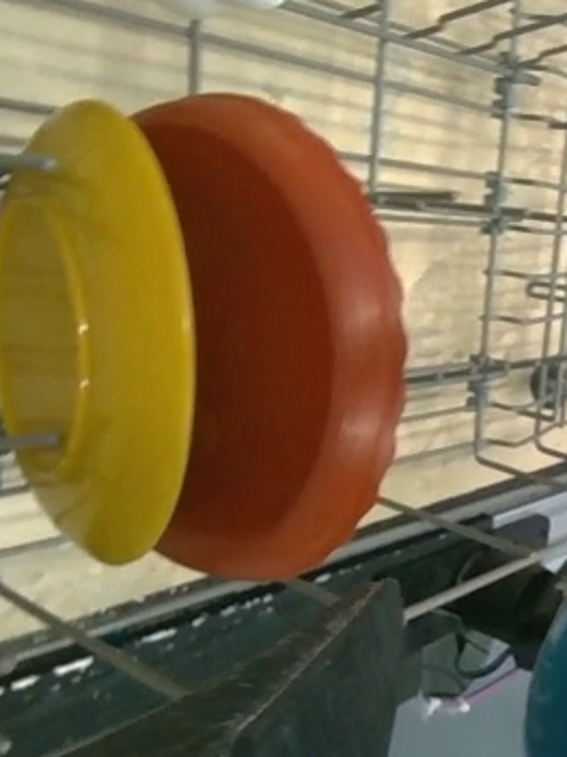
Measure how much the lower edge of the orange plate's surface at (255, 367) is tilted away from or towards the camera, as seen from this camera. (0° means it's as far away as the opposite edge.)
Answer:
away from the camera by 4°
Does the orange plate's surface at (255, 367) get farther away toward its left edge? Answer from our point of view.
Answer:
yes
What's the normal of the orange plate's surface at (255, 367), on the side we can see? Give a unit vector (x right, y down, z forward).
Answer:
(-0.68, 0.06, -0.73)
